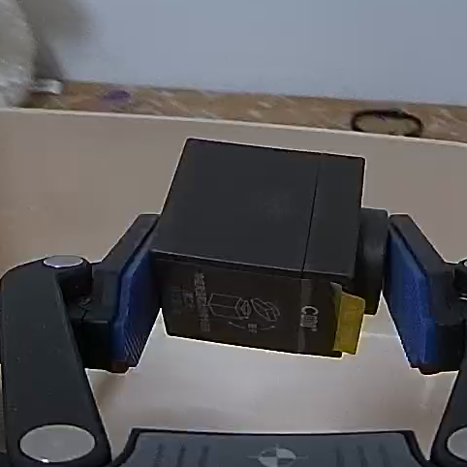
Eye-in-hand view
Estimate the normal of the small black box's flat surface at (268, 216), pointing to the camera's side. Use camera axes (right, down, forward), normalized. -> (0.02, -0.65, -0.76)
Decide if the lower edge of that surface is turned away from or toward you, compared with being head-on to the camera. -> toward
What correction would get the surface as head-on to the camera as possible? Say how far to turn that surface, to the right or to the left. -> turn it 4 deg left
